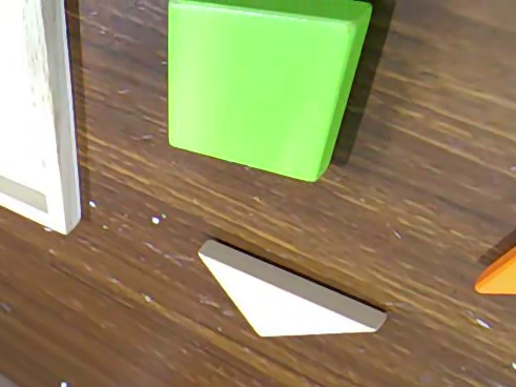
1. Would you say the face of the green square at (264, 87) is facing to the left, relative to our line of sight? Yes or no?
Yes
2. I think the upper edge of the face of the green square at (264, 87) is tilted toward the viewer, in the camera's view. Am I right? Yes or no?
Yes
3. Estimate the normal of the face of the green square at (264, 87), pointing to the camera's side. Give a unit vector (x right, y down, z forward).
x=-0.45, y=0.60, z=-0.66
